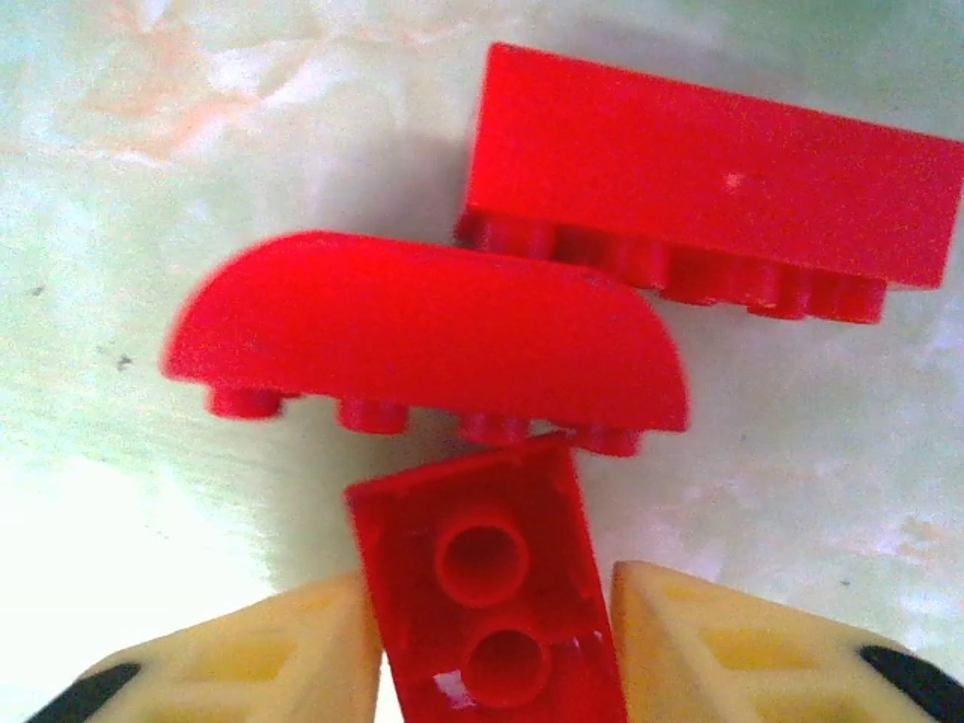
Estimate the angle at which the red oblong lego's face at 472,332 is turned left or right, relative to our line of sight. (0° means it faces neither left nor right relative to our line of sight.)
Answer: 4° right.
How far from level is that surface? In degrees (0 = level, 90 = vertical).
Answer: 3°.
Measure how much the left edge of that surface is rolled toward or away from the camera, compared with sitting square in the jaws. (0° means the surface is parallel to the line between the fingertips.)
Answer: 6° toward the camera.
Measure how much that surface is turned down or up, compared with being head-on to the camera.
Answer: 1° down.
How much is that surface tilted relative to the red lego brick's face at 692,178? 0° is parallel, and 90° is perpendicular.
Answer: 3°.
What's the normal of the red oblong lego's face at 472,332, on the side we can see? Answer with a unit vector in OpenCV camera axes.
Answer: x=0.08, y=0.06, z=-0.99
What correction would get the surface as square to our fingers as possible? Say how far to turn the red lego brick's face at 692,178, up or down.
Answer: Turn it 18° down.
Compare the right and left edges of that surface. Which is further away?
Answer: The right edge.
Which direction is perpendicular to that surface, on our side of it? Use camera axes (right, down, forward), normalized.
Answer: x=0.11, y=0.11, z=-0.99
